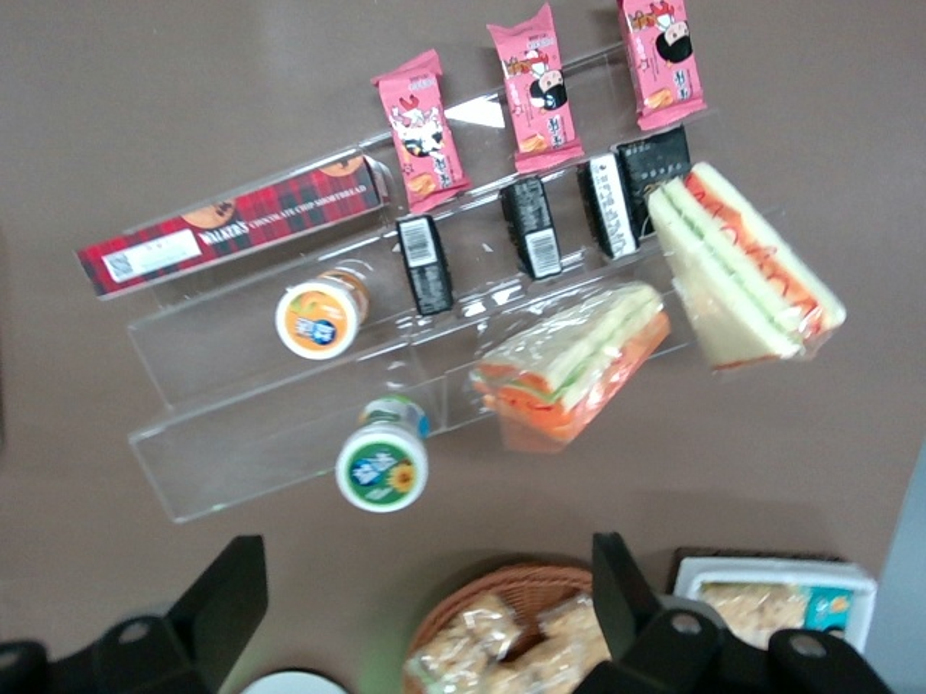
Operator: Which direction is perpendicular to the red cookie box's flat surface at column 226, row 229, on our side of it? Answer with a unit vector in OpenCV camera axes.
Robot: [0.04, 0.28, -0.96]
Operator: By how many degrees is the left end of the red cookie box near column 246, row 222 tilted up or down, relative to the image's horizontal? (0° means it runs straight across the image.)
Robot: down by 19°
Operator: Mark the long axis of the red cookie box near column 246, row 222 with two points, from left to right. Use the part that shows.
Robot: column 88, row 278 and column 384, row 174
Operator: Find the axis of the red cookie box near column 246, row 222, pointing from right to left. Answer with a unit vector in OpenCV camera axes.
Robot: [-0.95, 0.31, 0.05]
